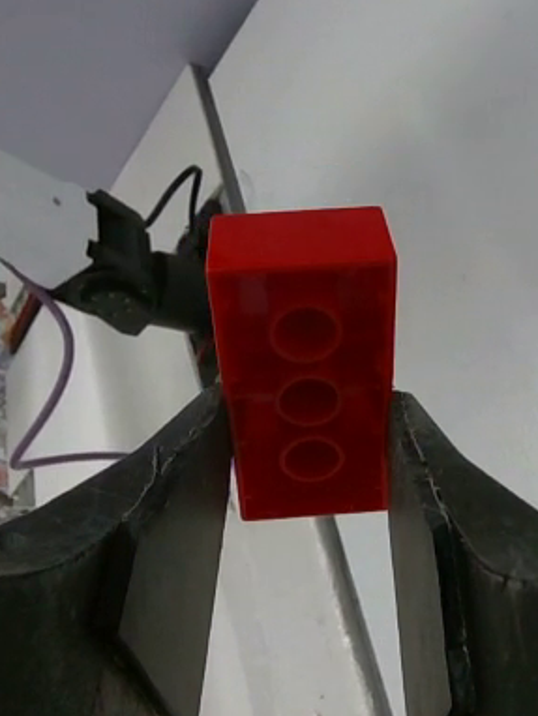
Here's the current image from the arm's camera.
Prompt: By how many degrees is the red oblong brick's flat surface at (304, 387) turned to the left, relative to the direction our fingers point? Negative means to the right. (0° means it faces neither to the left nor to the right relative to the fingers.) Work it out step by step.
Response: Normal (right, down, forward): [0.02, 0.60, -0.80]
Fingers: [0.06, -0.80, 0.59]
Result: -7

